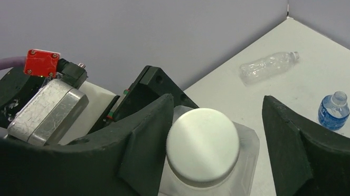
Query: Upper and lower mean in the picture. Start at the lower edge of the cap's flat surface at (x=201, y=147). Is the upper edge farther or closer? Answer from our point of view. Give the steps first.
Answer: Normal (right, down, forward): x=-0.08, y=-0.49, z=-0.87
Result: Farther.
